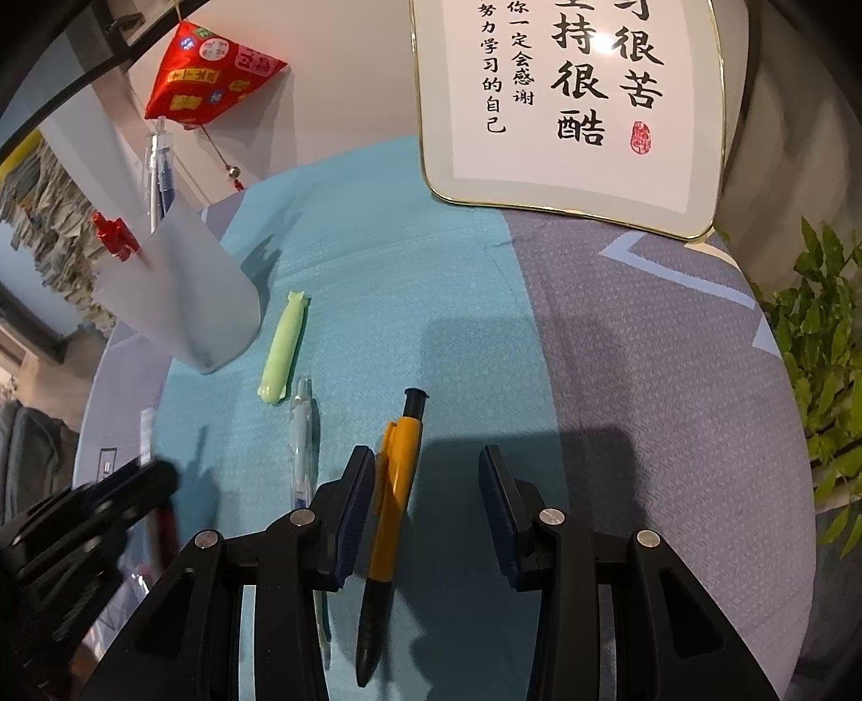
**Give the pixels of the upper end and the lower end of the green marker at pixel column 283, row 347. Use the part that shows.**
column 301, row 291 and column 268, row 403

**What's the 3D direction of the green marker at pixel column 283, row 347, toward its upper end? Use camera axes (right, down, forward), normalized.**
[0.07, -0.88, 0.47]

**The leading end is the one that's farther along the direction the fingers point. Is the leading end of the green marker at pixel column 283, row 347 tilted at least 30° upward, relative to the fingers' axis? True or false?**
true

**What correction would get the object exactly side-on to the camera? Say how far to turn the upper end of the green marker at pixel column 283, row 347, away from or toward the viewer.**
turn it 25° toward the viewer

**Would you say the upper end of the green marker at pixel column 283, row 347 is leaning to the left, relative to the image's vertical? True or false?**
false

